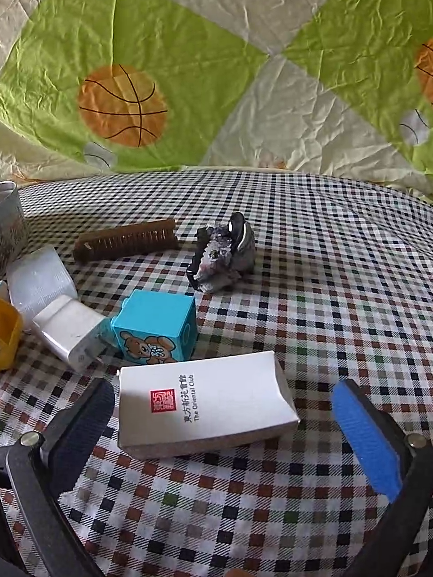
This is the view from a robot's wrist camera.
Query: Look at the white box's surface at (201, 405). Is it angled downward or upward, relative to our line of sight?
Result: up
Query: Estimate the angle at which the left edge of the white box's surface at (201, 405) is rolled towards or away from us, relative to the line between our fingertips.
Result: 0°
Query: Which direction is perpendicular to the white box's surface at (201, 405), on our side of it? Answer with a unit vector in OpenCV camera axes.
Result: (-0.01, -0.77, -0.64)
